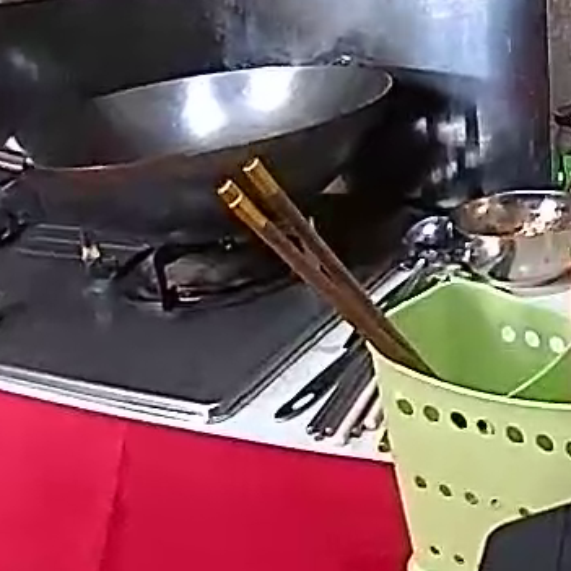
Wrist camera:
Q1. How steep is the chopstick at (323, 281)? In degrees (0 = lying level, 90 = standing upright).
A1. 54 deg

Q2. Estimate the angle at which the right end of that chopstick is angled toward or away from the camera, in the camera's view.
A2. 28 deg away from the camera

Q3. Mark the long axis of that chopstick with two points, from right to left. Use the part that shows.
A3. (429, 374) and (221, 184)

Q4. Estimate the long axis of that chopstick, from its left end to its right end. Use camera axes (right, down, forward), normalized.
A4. (0.68, 0.59, 0.44)

